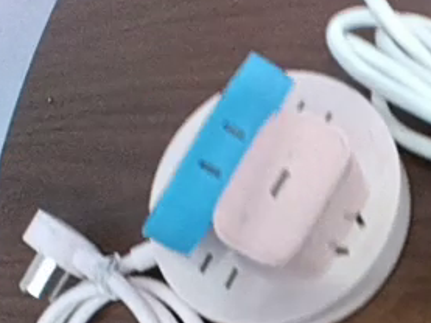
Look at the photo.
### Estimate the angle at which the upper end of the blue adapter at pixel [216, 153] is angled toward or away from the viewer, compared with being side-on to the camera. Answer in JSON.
{"direction": "away", "degrees": 5}

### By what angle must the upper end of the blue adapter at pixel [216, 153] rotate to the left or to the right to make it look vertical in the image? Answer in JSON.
{"turn": "left", "degrees": 31}

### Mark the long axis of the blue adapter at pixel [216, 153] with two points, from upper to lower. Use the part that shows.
[273, 63] and [165, 246]

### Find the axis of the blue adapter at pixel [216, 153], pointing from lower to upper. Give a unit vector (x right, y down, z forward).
(0.49, -0.87, 0.07)

